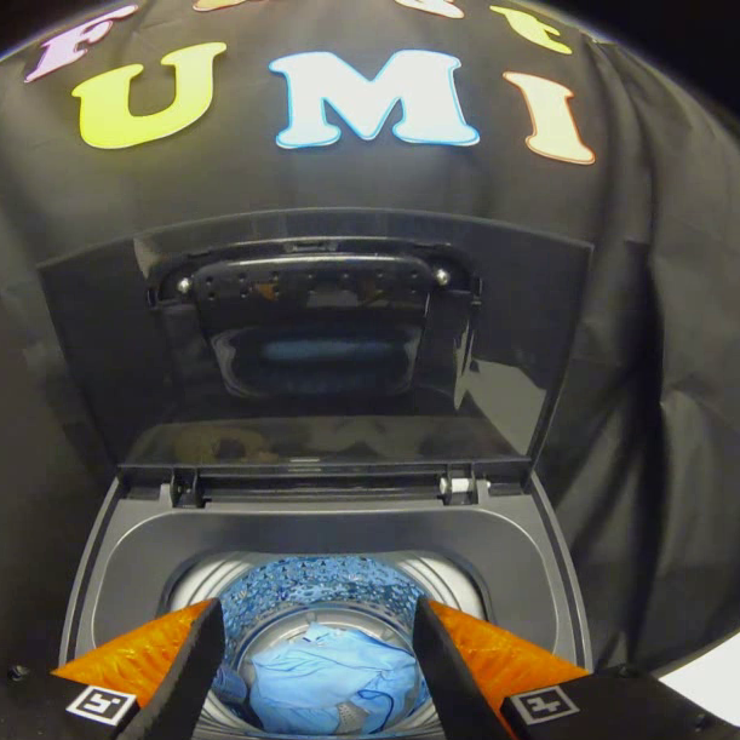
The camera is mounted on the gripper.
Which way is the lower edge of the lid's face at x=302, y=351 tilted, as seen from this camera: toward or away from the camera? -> away
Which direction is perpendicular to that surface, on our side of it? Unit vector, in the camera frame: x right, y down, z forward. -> (0.10, 0.46, -0.88)
